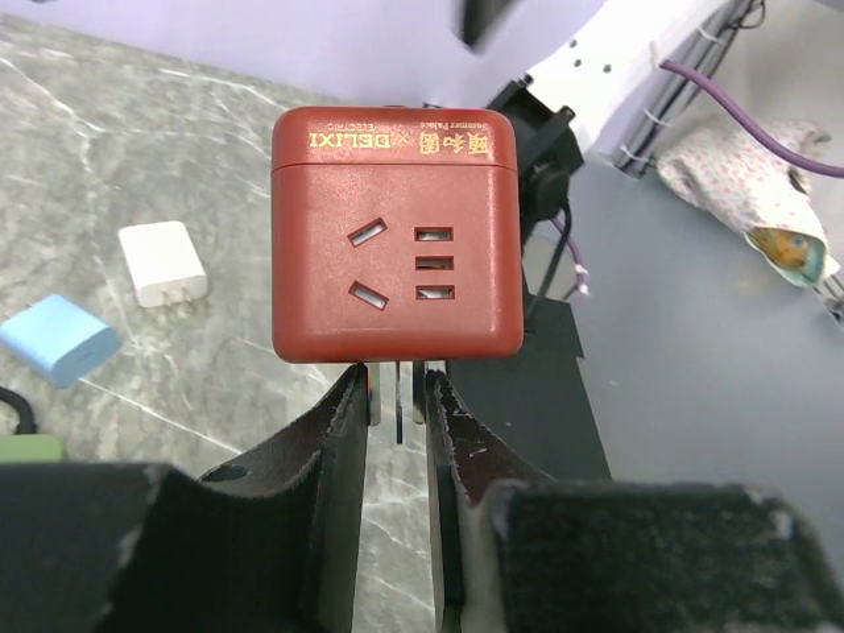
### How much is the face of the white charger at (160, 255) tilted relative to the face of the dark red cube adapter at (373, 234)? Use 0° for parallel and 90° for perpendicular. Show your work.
Normal (right, down, forward): [0.27, -0.64, -0.72]
Other normal: [0.05, -0.03, -1.00]
Result: 41°

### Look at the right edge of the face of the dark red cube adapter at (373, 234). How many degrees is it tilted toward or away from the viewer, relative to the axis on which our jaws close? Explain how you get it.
Normal (right, down, forward): [0.05, -0.03, -1.00]
Line between the fingertips: [1.00, 0.01, 0.00]
Result: 3° away

